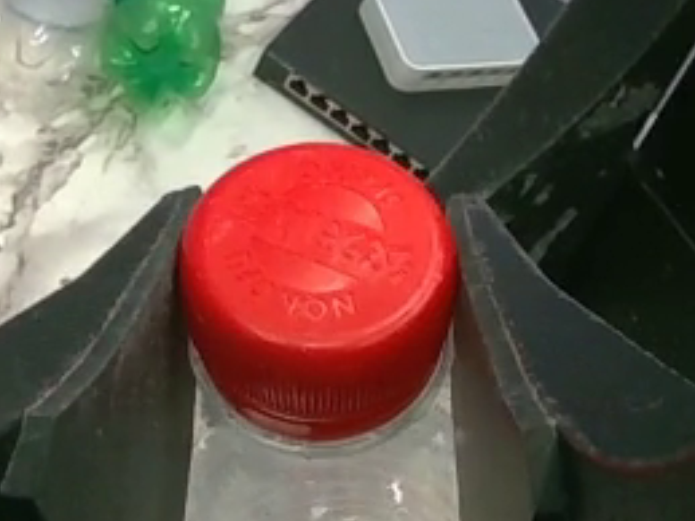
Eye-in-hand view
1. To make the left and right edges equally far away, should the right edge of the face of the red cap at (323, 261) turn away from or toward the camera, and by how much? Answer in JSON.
{"turn": "away", "degrees": 2}
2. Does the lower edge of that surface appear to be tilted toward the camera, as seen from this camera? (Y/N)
Y
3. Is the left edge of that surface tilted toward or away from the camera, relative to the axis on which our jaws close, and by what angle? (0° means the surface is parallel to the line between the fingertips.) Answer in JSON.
{"direction": "toward", "degrees": 1}
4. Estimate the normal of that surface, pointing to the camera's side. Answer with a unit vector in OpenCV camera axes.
[0.00, -0.57, -0.82]
